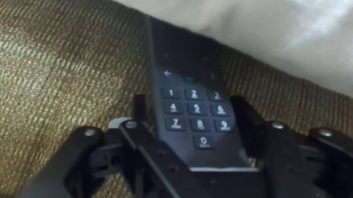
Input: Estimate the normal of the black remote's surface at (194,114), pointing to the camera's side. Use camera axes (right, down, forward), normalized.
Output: (0.25, -0.49, -0.84)
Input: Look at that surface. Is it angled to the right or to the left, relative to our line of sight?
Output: To the right.
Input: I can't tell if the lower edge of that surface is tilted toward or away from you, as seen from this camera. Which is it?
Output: Toward me.
